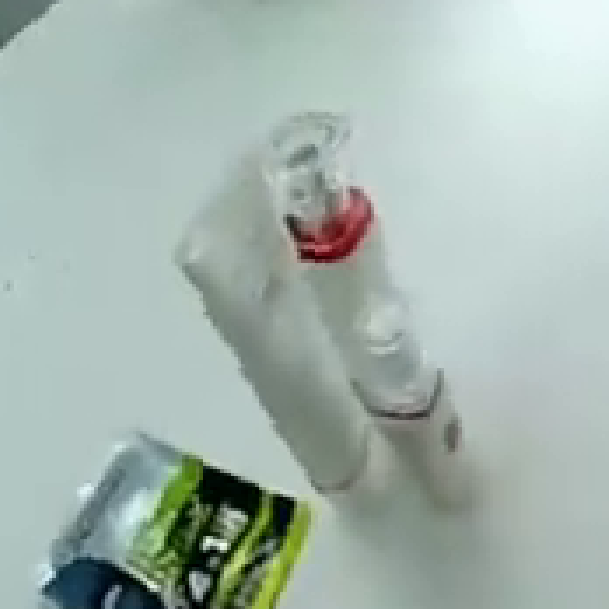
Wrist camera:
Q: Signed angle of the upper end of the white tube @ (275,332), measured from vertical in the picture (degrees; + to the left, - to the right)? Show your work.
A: Ends: upper (209,174); lower (355,483)
Result: 25
